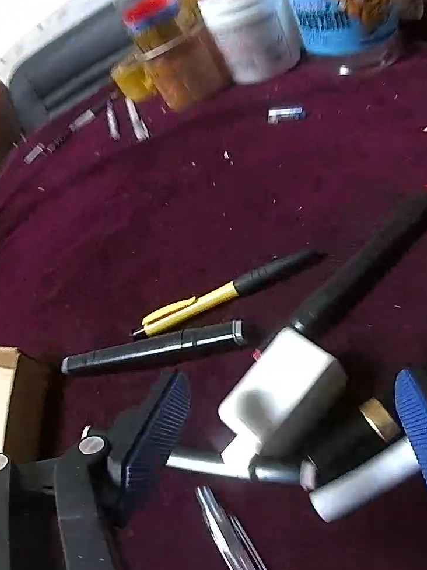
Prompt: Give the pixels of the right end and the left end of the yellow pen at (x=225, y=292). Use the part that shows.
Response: (x=319, y=252) and (x=131, y=333)

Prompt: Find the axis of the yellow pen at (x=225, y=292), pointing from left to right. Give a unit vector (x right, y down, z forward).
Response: (0.88, -0.39, -0.26)

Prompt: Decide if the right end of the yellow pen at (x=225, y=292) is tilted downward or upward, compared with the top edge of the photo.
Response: upward

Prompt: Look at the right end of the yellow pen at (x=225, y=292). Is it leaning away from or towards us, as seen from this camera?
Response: towards us

